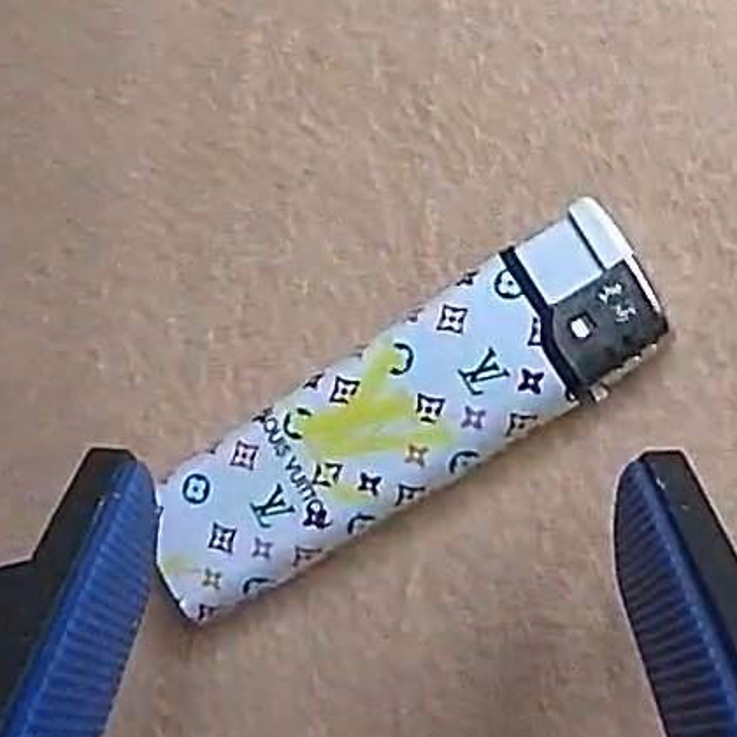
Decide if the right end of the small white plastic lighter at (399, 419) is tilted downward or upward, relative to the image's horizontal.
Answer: Up
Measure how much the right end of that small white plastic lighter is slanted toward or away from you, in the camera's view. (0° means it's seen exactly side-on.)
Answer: Toward by 13°
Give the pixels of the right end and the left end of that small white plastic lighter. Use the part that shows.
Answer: (642, 258) and (152, 572)
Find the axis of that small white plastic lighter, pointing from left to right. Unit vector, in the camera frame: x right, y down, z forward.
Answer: (0.82, -0.54, -0.22)
